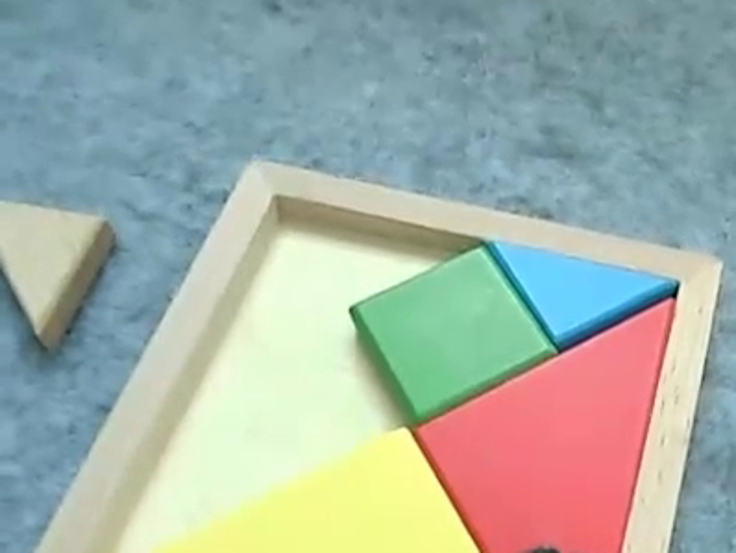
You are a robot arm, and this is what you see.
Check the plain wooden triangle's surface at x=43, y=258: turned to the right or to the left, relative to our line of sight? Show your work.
Normal (right, down, forward): [-0.14, -0.60, -0.79]
Result: left
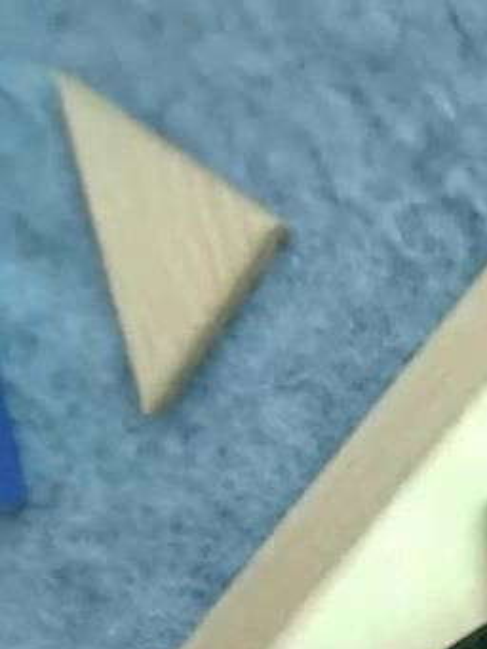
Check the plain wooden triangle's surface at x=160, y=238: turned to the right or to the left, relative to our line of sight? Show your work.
Normal (right, down, forward): [-0.33, 0.04, -0.94]
Result: left
